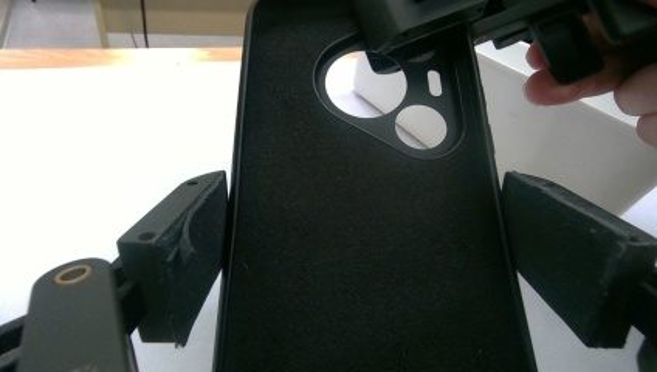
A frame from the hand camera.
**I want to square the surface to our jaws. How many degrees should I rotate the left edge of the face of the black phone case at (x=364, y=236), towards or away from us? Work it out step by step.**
Normal (right, down, forward): (-0.01, -0.22, -0.98)
Line between the fingertips: (1.00, 0.00, 0.00)
Result: 0 deg

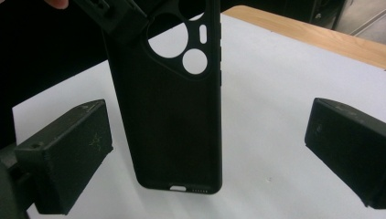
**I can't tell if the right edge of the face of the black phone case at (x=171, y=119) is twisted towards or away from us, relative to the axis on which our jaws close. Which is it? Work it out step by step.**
Normal (right, down, forward): (-0.16, 0.39, -0.91)
Line between the fingertips: (1.00, 0.01, 0.00)
Result: towards us

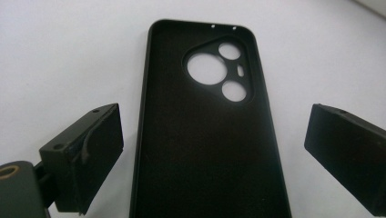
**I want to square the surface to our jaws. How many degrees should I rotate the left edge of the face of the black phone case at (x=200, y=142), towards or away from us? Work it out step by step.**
Normal (right, down, forward): (0.13, -0.45, -0.89)
Line between the fingertips: (1.00, 0.00, 0.00)
Result: turn it 7 deg away from us

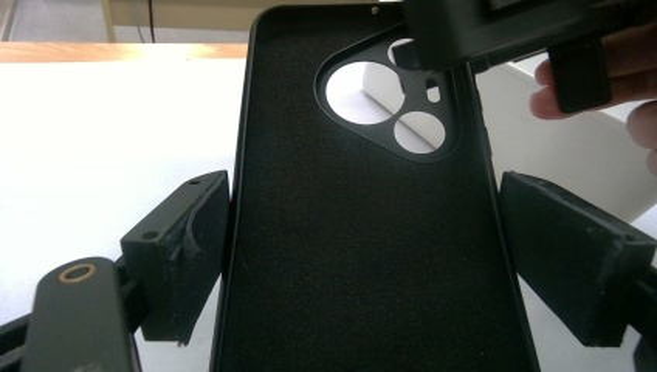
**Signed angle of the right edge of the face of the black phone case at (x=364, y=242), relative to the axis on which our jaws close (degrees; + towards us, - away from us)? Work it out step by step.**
Normal (right, down, forward): (-0.04, -0.38, -0.92)
Line between the fingertips: (1.00, 0.00, 0.00)
Result: 2

